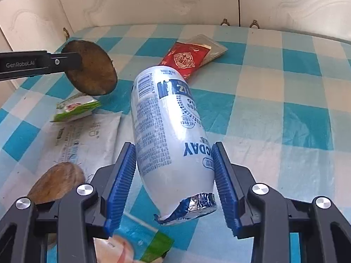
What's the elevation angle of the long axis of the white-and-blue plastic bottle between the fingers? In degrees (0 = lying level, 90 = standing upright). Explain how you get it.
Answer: Ends: upper (x=156, y=65); lower (x=189, y=222)
Axis, lower to upper (right, down, forward): [-0.19, -0.88, 0.43]
Up: [-0.16, -0.59, -0.79]
Result: 12°.
